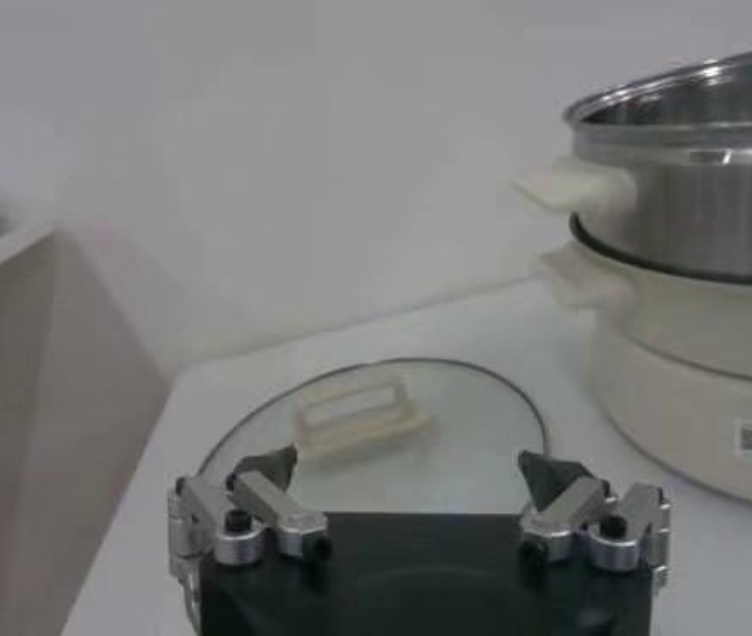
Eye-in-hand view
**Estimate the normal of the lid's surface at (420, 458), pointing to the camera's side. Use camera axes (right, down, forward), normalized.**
x=-0.22, y=-0.87, z=-0.44

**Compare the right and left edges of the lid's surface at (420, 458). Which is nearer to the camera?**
The right edge.

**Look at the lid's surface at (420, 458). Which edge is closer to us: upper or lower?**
The lower edge.

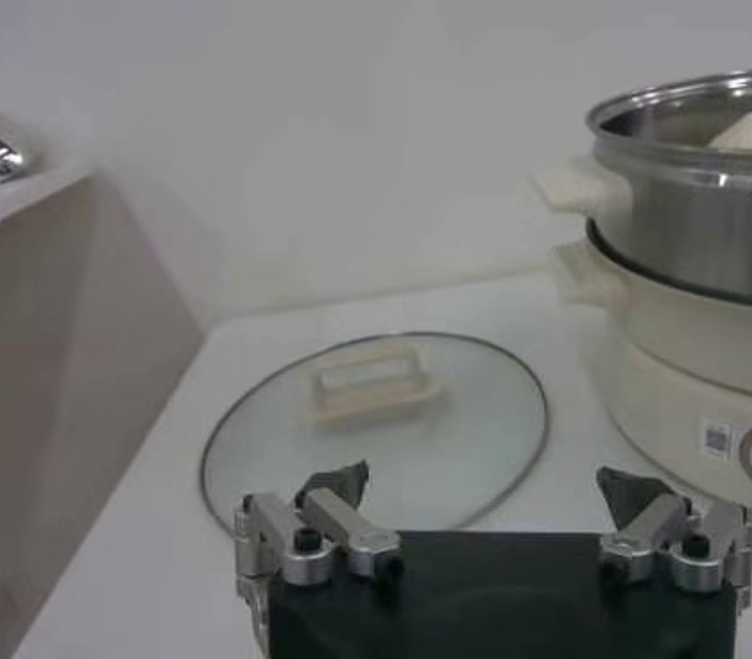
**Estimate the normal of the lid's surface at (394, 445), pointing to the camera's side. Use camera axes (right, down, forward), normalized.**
x=-0.18, y=-0.86, z=-0.48

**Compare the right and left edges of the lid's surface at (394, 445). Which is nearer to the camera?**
The right edge.

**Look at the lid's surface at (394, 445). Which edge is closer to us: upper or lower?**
The lower edge.

